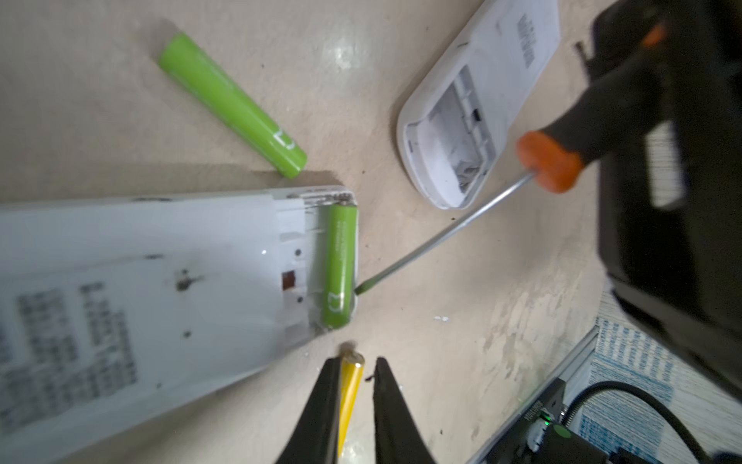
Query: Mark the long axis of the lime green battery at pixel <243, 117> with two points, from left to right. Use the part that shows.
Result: <166, 45> and <301, 171>
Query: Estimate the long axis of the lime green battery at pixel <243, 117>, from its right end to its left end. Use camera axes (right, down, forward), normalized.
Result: [-0.60, -0.54, -0.59]
